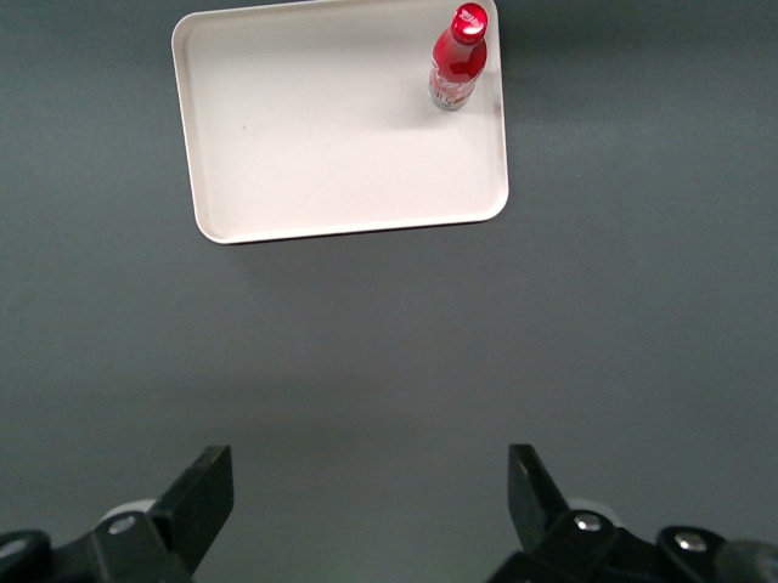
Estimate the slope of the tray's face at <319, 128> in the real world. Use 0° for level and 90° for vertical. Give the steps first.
Normal (right, down, forward): x=-0.01, y=0.12, z=-0.99
Up: x=-0.01, y=0.11, z=-0.99
Result: 1 degree
